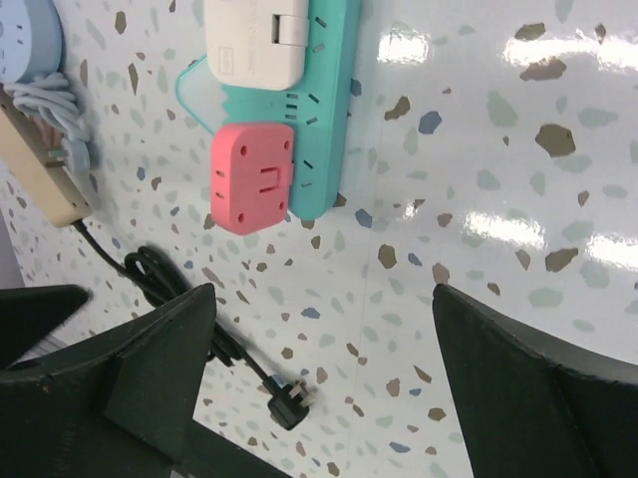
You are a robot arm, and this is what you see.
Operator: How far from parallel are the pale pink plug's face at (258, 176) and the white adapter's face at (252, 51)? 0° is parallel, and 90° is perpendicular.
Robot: 65°
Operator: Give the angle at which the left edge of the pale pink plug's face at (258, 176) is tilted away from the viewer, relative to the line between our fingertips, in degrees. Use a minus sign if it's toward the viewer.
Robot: -53
